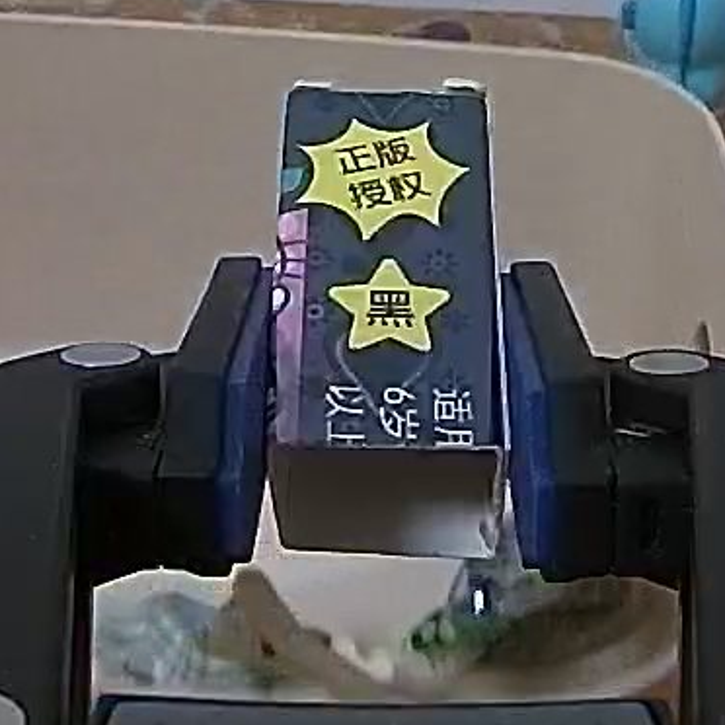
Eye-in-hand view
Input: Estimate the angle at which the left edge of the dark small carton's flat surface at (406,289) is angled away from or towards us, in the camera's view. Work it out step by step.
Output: Normal (right, down, forward): x=-0.05, y=-0.58, z=-0.81
Result: away by 2°
